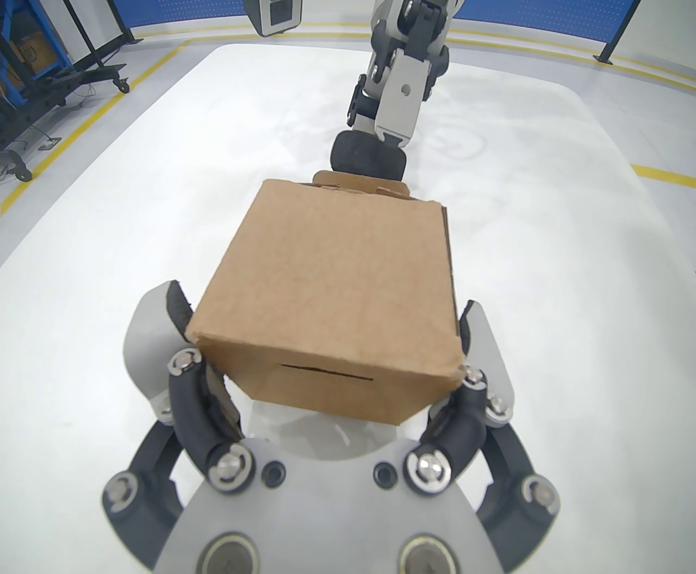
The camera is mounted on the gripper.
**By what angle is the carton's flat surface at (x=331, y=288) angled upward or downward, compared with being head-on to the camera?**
33 degrees up

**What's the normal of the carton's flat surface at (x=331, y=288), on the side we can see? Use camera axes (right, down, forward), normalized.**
x=0.08, y=-0.55, z=-0.83

